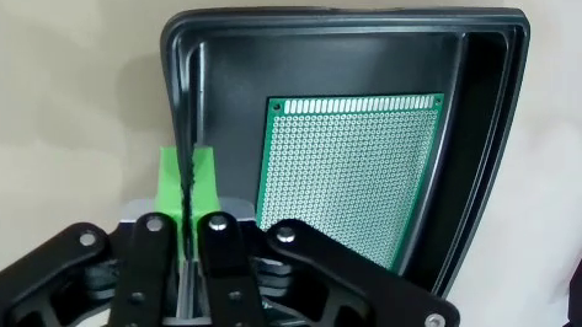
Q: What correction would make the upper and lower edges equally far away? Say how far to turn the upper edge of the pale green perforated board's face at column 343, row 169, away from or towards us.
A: Turn it 36 degrees away from us
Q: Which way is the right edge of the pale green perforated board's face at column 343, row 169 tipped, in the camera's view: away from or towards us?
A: Away
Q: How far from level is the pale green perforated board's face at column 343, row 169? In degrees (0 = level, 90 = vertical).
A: 2 degrees
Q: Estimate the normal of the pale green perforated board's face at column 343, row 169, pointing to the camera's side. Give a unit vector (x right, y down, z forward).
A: (0.23, 0.54, -0.81)
